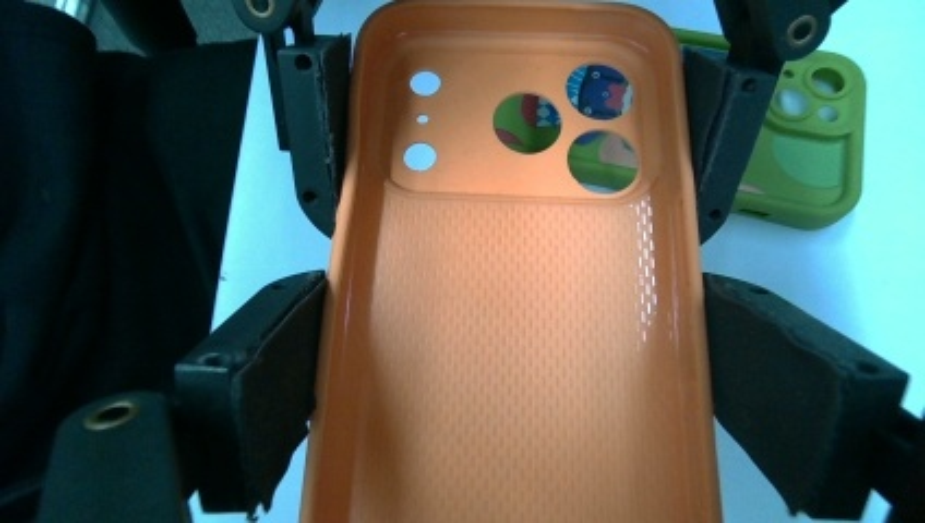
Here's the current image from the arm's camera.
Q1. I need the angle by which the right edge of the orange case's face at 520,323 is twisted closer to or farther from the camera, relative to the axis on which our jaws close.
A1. Closer by 3°.

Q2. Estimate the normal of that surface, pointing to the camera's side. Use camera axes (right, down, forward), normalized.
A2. (-0.04, -0.25, -0.97)

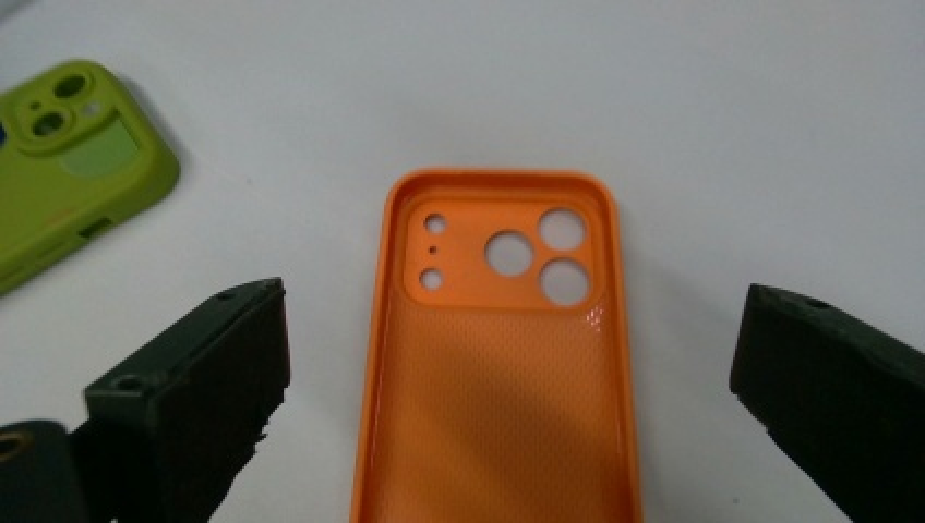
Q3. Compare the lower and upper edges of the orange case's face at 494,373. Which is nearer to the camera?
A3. Lower.

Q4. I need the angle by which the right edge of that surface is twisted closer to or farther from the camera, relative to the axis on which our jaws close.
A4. Closer by 3°.

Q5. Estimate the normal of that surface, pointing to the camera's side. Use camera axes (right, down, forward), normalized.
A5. (-0.05, -0.38, -0.92)

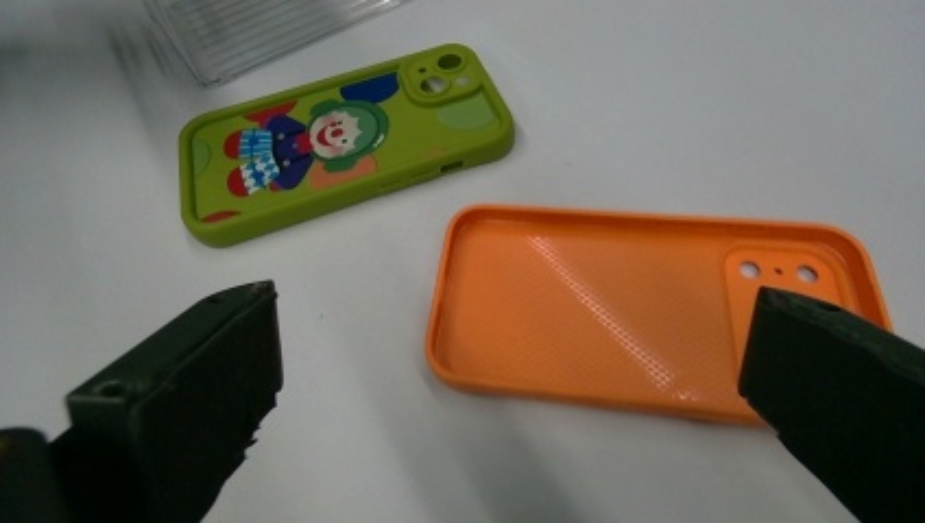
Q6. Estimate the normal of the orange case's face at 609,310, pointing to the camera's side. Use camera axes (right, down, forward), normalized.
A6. (-0.08, -0.48, -0.87)

